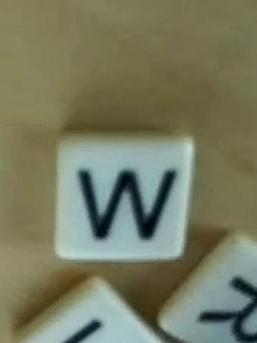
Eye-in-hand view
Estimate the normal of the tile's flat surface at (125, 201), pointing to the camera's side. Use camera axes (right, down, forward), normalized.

[0.10, 0.43, -0.89]

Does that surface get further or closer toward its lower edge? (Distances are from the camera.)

Further

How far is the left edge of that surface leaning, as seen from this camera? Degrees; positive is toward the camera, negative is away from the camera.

6

